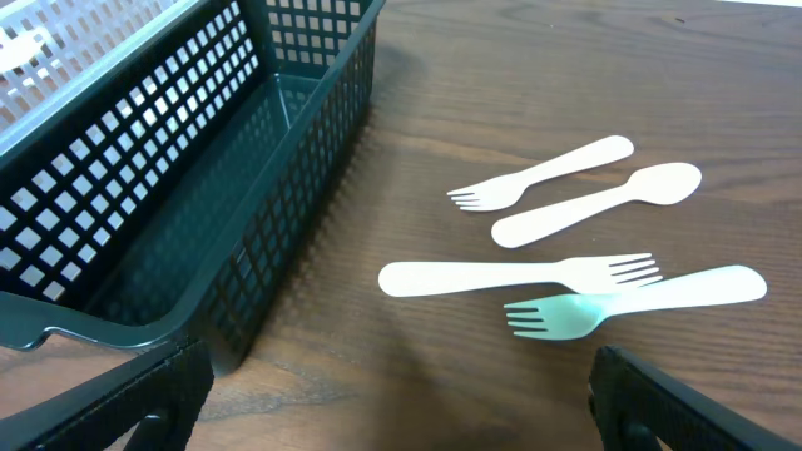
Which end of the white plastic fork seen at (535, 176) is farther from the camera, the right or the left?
Right
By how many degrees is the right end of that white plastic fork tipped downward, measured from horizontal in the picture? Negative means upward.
-22
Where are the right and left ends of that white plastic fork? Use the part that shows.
(630, 137) and (453, 210)
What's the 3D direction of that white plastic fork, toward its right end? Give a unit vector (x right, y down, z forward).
x=0.89, y=-0.36, z=0.30
